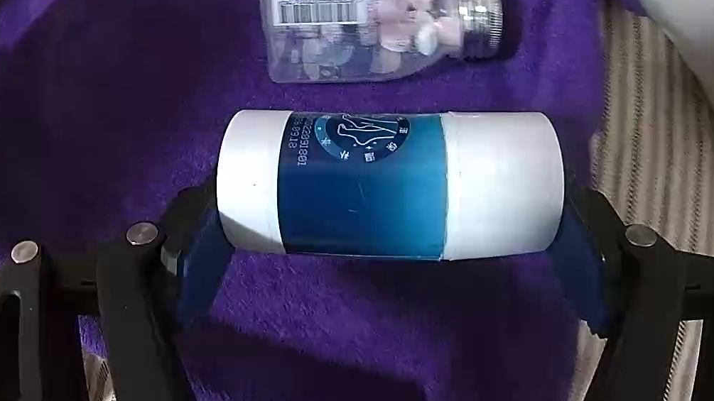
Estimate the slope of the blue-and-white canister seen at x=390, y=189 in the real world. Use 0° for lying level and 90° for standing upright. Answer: 3 degrees.
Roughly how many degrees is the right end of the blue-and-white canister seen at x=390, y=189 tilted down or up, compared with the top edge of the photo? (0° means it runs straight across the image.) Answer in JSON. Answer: {"direction": "up", "degrees": 1}
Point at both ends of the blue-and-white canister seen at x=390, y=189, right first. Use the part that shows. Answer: x=564, y=178 and x=216, y=183
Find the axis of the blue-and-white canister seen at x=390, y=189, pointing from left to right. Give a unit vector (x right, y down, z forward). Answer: [1.00, 0.00, -0.06]
